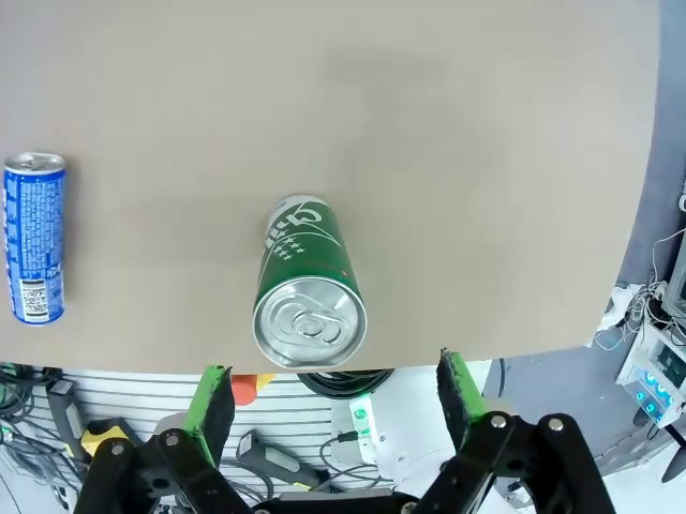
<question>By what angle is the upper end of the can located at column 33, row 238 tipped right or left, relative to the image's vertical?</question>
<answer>1° left</answer>
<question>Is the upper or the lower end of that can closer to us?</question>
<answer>the upper end</answer>
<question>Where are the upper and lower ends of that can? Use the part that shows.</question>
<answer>column 36, row 152 and column 39, row 324</answer>
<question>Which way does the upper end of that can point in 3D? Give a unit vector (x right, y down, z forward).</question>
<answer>[0.31, -0.88, -0.36]</answer>
